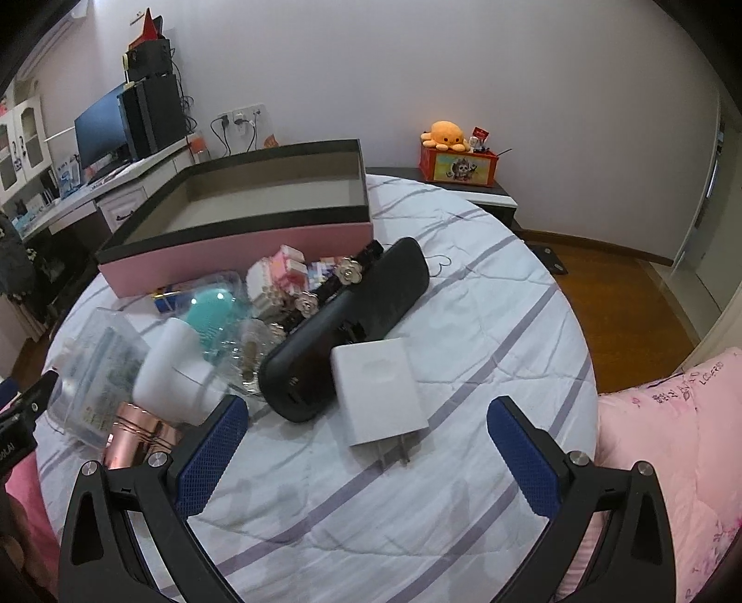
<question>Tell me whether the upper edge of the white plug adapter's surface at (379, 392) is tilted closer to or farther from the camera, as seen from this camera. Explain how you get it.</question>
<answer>Normal (right, down, forward): [0.21, -0.54, -0.81]
Result: farther from the camera</answer>
